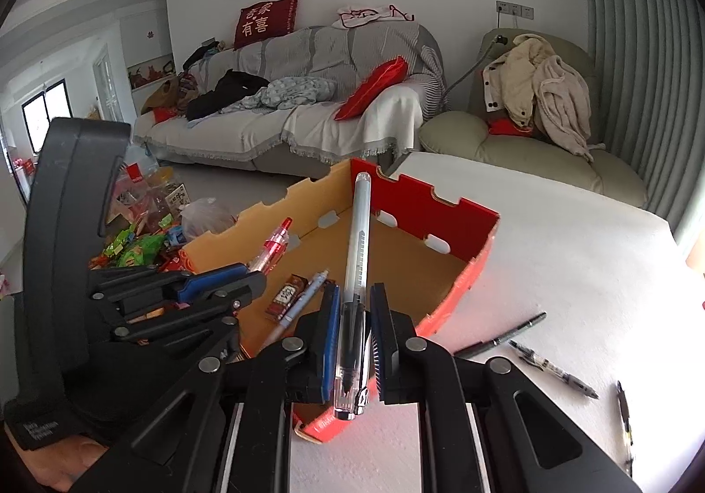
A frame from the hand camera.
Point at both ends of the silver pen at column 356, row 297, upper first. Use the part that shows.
column 362, row 172 and column 349, row 420

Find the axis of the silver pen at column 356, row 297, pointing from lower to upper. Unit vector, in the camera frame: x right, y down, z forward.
(0.06, -0.86, 0.50)

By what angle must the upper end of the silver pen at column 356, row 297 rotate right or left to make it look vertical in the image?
Turn it 3° left

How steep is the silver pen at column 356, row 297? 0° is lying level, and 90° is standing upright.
17°

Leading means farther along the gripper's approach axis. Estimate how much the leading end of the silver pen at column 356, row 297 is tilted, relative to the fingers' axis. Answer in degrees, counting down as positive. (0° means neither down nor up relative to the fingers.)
-40

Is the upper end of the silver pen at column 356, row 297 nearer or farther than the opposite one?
Farther

